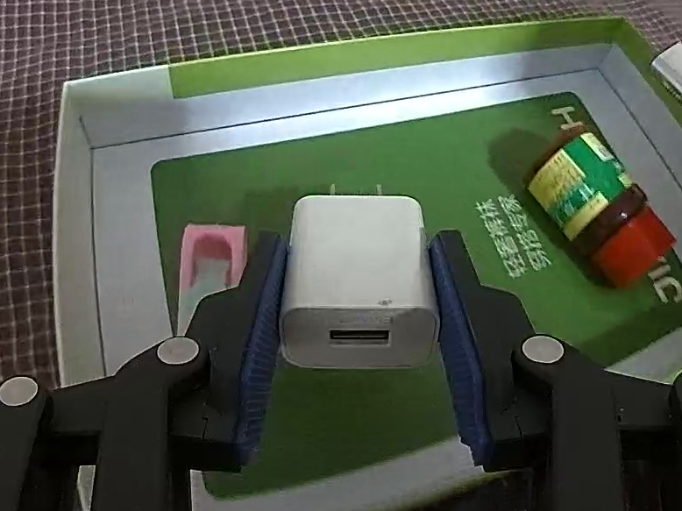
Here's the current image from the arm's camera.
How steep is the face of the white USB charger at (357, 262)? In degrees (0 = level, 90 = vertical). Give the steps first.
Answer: Normal (right, down, forward): [-0.02, -0.61, -0.79]
Up: [0.11, -0.45, -0.88]
Result: 13°.
